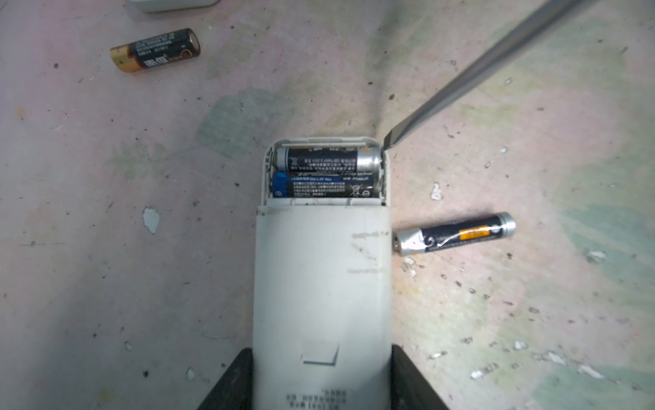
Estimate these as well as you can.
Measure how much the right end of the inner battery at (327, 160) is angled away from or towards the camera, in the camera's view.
2 degrees towards the camera.
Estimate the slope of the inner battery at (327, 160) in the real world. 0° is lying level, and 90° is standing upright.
5 degrees.
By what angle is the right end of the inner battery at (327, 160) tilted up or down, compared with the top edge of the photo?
0 degrees.
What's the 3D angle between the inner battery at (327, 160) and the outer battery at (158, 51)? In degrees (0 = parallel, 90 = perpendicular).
10 degrees.
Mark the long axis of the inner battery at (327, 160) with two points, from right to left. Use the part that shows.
(381, 161) and (275, 160)
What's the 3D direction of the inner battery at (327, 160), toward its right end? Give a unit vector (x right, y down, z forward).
(1.00, 0.02, -0.03)
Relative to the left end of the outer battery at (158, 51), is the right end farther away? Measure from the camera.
No.
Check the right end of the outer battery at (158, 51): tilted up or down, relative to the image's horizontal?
Up.
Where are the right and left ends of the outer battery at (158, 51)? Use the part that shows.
(197, 40) and (114, 63)
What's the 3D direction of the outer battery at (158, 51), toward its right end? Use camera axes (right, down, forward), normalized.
(0.99, -0.15, -0.07)
